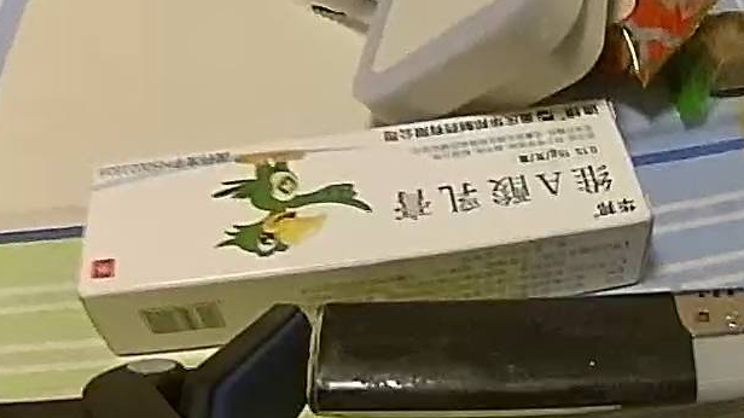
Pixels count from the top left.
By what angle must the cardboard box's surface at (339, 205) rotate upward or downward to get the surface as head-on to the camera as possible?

Turn it 37 degrees downward

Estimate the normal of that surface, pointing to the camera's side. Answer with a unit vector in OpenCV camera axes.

(-0.10, -0.59, -0.80)

